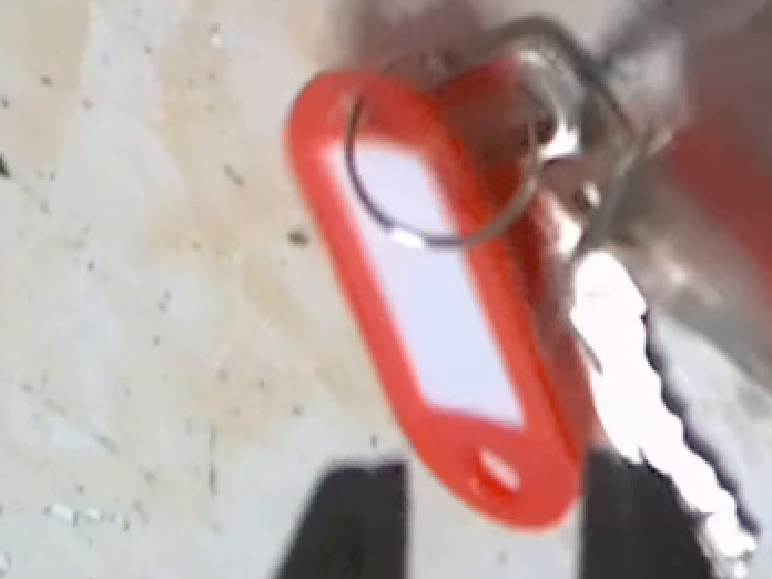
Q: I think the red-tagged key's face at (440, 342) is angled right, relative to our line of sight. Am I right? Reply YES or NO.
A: NO
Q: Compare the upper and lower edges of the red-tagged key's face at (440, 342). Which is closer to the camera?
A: Upper.
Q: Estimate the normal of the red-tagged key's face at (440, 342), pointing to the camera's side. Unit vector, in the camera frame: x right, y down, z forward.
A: [-0.48, 0.63, -0.62]
